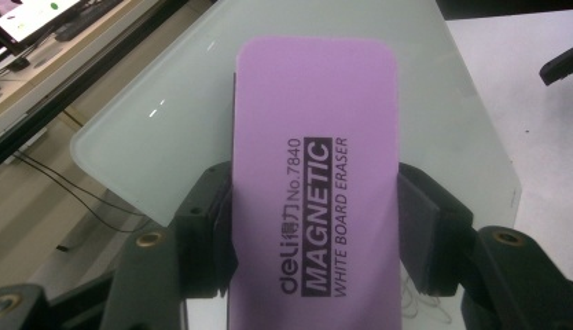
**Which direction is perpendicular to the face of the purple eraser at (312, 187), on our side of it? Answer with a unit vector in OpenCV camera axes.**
[0.07, -0.08, -0.99]

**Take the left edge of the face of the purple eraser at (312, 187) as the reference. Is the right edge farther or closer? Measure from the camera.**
Farther.

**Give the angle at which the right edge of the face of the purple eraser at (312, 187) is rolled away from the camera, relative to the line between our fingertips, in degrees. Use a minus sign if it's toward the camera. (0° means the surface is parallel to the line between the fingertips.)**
3

